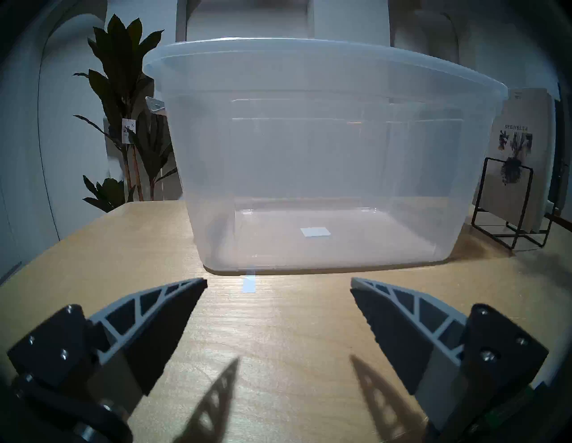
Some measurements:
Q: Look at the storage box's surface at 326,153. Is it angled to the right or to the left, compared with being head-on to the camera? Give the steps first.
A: Normal (right, down, forward): (0.08, 0.47, -0.88)
Result: right
